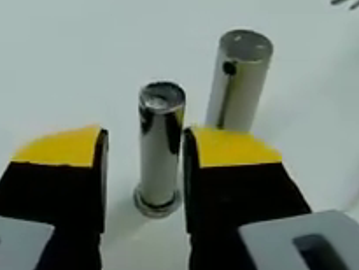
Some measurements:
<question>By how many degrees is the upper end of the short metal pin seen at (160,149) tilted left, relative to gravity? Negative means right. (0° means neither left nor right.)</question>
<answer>2</answer>
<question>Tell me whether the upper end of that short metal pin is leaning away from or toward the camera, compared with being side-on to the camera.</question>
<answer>toward the camera</answer>
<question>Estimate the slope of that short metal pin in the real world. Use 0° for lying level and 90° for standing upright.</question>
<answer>88 degrees</answer>
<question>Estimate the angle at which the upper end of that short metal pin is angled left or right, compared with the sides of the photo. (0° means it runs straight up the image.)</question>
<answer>2 degrees right</answer>
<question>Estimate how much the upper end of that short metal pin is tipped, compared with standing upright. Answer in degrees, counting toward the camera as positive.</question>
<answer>1</answer>
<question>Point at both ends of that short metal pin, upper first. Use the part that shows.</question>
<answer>(162,81) and (157,216)</answer>
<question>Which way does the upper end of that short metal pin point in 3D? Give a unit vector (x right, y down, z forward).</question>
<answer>(0.05, -0.62, -0.78)</answer>
